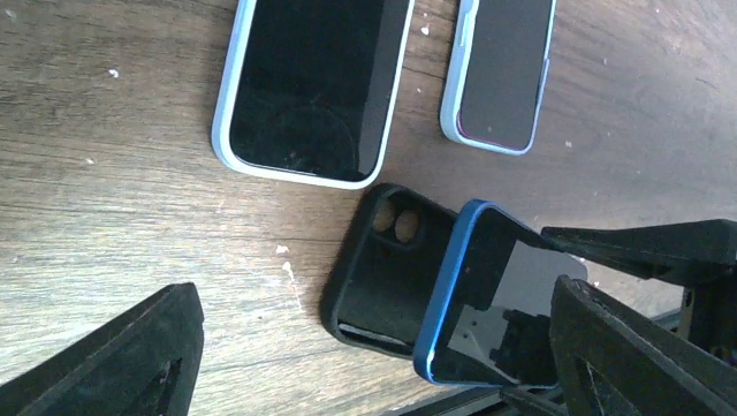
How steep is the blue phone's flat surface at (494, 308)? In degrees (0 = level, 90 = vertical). 7°
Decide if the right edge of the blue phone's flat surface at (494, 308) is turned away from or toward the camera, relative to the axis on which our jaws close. away from the camera
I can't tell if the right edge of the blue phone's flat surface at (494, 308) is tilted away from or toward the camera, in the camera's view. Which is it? away from the camera
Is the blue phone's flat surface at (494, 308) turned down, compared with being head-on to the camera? yes
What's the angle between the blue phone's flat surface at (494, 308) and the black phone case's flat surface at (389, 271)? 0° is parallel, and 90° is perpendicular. 7°
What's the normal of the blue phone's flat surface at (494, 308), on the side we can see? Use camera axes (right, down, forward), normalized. x=0.69, y=0.22, z=-0.69
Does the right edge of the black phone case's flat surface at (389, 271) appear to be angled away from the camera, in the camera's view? yes
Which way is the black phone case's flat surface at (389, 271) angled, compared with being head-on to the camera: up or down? down
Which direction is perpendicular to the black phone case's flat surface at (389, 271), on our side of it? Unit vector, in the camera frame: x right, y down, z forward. x=0.62, y=0.17, z=-0.77
